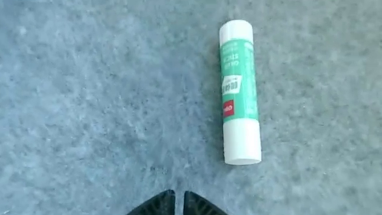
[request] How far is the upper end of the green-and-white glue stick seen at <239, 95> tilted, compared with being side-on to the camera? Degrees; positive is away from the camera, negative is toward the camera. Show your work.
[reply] Ends: upper <235, 19>; lower <243, 165>
Axis, lower to upper (right, down, forward): (-0.01, -0.93, 0.38)
Result: 26
